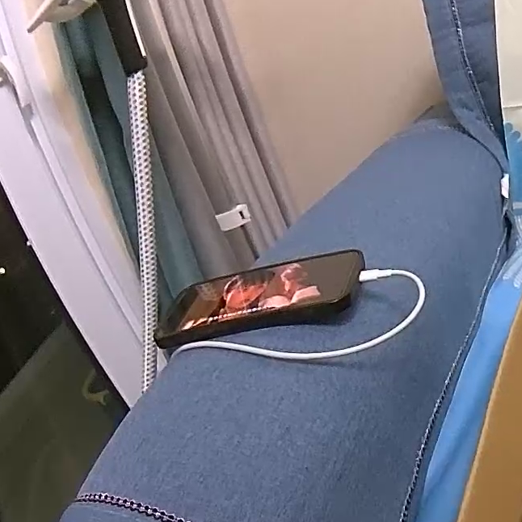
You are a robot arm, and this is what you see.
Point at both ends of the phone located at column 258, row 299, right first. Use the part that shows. column 366, row 276 and column 152, row 327
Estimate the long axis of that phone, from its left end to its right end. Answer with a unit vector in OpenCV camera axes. x=0.92, y=-0.19, z=-0.33
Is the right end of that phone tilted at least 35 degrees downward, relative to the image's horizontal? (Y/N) N
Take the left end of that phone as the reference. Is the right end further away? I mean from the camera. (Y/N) N
